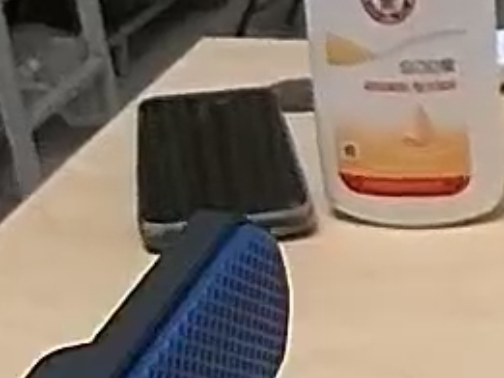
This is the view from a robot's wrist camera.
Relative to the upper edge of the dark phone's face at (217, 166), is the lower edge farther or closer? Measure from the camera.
closer
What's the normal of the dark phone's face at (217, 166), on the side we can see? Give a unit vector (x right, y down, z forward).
[-0.13, -0.90, -0.41]
